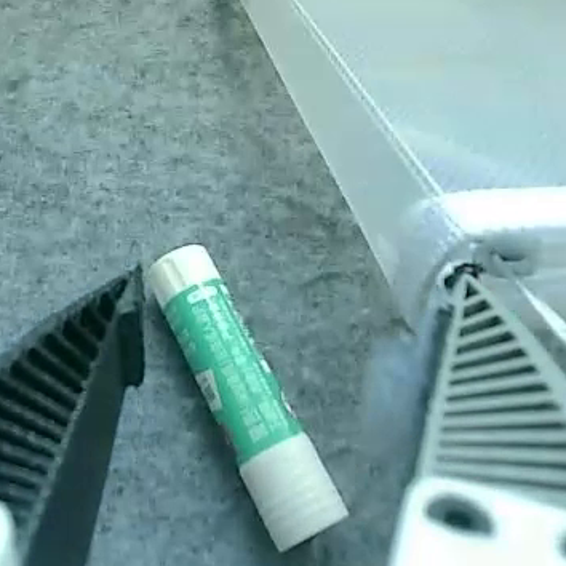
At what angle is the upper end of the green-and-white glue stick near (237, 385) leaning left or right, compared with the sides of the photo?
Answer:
Left by 26 deg
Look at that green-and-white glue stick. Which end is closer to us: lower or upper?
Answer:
Lower
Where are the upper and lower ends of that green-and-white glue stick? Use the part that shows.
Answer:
(171, 251) and (311, 536)
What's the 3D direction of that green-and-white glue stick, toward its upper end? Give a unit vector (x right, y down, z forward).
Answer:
x=-0.47, y=-0.83, z=0.31
